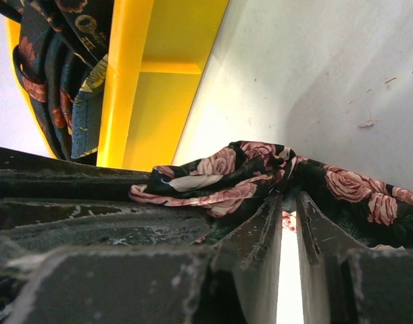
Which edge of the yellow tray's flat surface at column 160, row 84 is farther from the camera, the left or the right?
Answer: Right.
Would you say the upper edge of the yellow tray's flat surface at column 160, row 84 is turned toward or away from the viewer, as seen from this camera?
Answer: Toward.
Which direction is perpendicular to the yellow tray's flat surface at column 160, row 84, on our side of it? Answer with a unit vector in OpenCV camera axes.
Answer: x=0.62, y=0.69, z=-0.38
